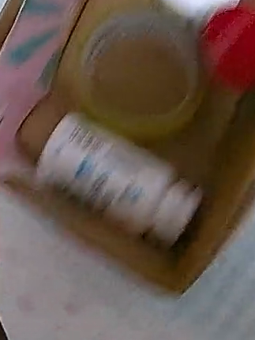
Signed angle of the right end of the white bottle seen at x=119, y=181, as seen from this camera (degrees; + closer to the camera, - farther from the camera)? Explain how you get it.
Ends: right x=187, y=227; left x=49, y=137
Axis, left to right (right, down, forward): x=0.85, y=0.52, z=-0.04
Result: 3
